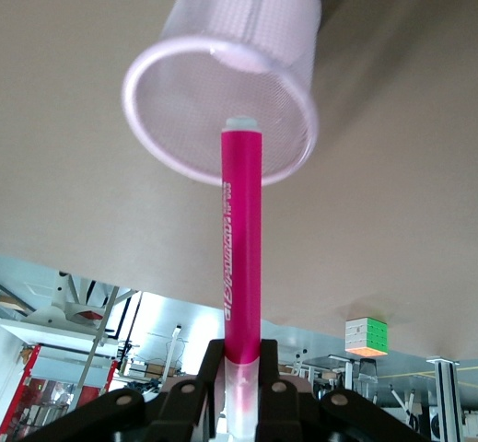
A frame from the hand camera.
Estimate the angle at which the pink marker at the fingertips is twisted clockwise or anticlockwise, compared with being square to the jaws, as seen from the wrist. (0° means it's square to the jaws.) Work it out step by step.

Ends: lower (x=242, y=439); upper (x=242, y=117)
Axis, upper to lower (right, down, forward): (0.00, 0.97, 0.22)
Fingers: (0.07, -0.08, 0.99)
Result: clockwise by 2 deg

